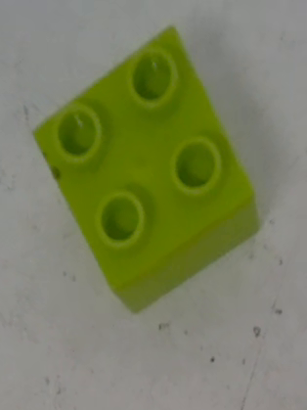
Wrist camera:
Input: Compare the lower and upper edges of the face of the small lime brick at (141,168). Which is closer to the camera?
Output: The lower edge.
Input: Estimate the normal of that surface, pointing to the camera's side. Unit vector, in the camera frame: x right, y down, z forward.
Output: [-0.19, -0.35, -0.92]
